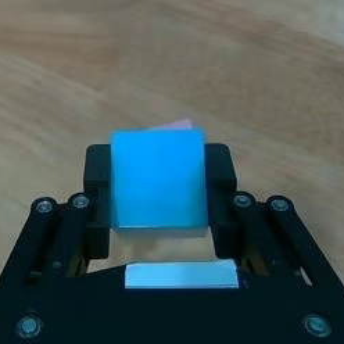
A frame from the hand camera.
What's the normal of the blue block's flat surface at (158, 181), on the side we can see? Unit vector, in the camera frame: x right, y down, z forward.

[-0.02, -0.32, -0.95]

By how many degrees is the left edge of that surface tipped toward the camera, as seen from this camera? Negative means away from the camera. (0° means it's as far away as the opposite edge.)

-3

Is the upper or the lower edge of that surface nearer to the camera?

Lower

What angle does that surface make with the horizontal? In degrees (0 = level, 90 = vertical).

7°

